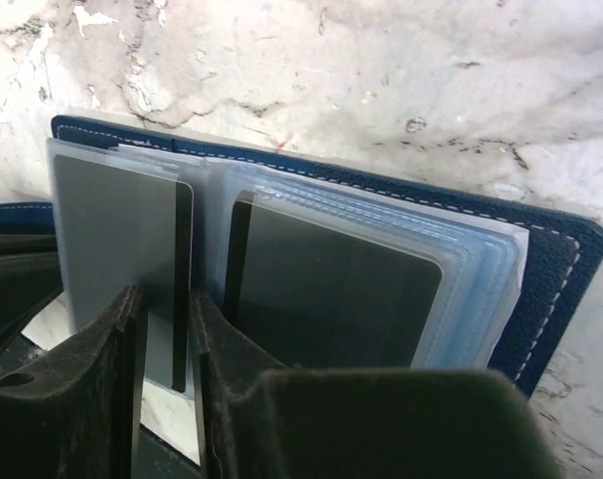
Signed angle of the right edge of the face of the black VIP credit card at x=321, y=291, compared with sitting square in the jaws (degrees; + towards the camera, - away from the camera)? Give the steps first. Normal (right, down, forward): (-0.38, 0.34, -0.86)
Line between the fingertips: (0.97, -0.01, 0.26)
Result: 36
